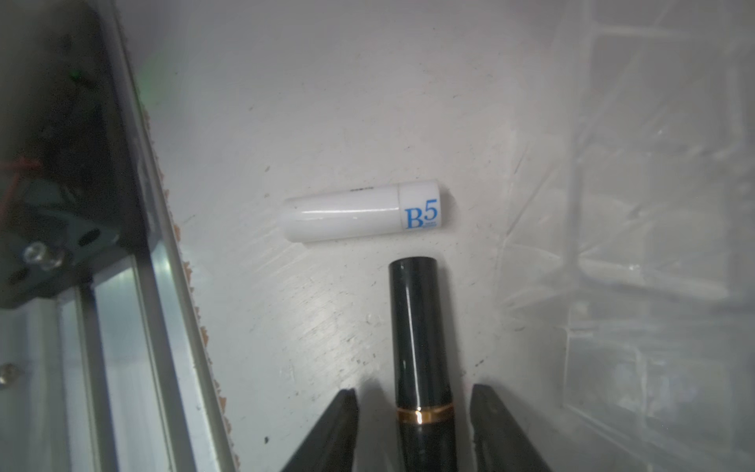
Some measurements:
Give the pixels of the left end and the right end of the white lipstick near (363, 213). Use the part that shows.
(280, 225) and (442, 202)
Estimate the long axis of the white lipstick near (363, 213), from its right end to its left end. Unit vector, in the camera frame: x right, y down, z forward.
x=-0.98, y=0.12, z=0.18
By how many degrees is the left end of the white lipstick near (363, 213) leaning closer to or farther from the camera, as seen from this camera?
farther by 14°
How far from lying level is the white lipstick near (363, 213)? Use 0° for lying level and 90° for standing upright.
2°
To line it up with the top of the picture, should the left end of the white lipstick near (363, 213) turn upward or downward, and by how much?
turn it up by 8°
